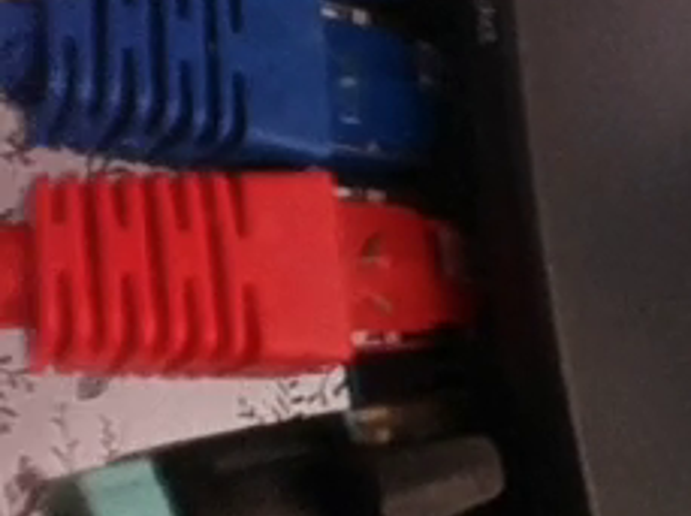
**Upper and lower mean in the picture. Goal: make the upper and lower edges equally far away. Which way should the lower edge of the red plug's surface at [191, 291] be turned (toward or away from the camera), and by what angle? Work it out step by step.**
Normal (right, down, forward): x=0.44, y=-0.22, z=-0.87
Result: Turn it 12 deg away from the camera.

